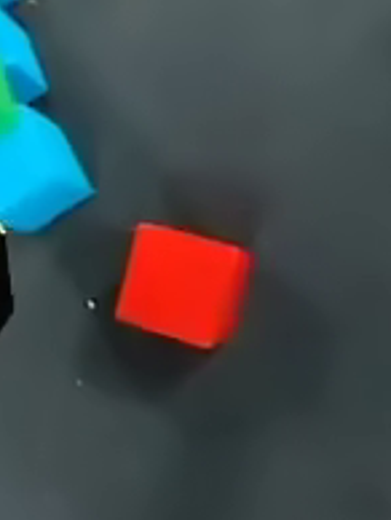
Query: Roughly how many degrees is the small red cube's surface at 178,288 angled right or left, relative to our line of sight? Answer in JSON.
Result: {"direction": "left", "degrees": 14}
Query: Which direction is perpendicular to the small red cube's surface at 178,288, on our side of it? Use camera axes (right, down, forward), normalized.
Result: (-0.21, -0.05, -0.98)
